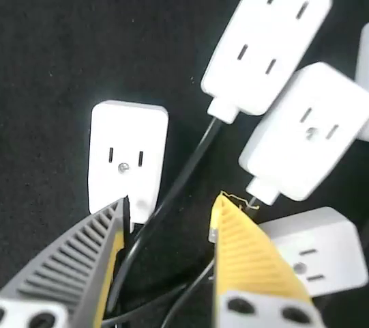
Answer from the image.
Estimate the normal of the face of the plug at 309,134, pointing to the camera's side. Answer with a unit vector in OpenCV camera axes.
(0.02, 0.14, -0.99)
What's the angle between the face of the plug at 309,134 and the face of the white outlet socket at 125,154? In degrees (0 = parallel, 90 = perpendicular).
4°
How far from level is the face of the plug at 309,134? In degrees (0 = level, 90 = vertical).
4°
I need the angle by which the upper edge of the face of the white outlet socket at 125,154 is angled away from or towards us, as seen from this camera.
9° towards us
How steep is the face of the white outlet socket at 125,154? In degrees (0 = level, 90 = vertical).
7°
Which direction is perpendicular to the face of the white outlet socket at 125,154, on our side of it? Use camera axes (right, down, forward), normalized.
(0.06, 0.19, -0.98)
